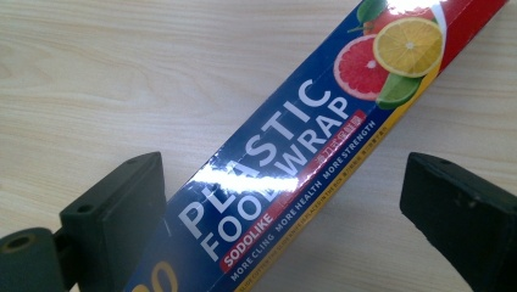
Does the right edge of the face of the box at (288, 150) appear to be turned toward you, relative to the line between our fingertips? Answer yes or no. Yes.
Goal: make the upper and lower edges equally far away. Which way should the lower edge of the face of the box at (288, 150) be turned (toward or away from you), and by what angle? Turn it away from me by 12 degrees.
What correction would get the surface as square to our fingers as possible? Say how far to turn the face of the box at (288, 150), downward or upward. Turn it downward by 31 degrees.
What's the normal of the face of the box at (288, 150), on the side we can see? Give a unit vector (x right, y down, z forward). [-0.18, -0.23, -0.96]
